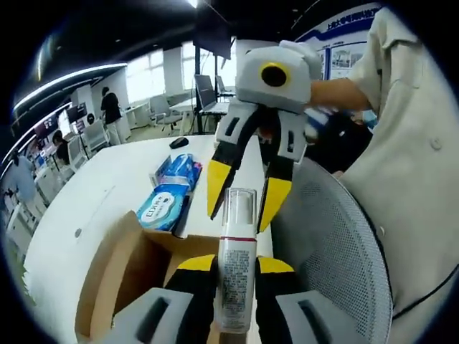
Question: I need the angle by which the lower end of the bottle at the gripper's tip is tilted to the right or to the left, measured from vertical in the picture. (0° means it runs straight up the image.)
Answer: To the left by 4°

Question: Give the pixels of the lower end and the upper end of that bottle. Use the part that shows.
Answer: (231, 333) and (240, 188)

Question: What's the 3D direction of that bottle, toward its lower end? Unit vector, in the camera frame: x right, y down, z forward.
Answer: x=-0.08, y=0.83, z=-0.55

